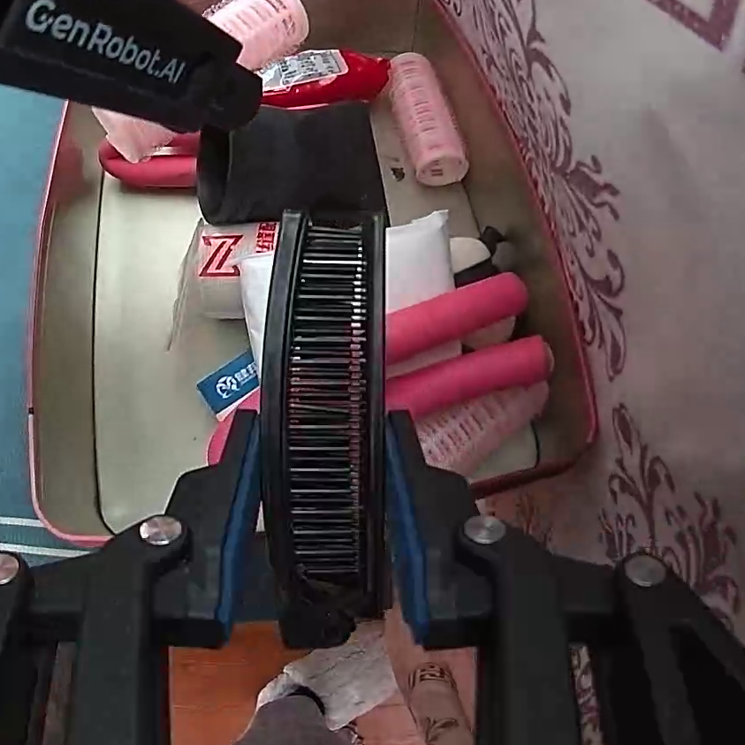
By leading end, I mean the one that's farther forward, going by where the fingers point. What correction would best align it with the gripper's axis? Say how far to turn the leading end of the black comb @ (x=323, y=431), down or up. Turn it down by 62 degrees.
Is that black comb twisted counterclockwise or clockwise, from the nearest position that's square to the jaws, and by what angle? 0 degrees.
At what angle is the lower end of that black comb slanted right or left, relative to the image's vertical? 0 degrees.
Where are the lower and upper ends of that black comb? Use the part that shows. (x=324, y=647) and (x=322, y=212)
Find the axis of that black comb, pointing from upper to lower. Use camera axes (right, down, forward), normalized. [0.02, 1.00, -0.08]
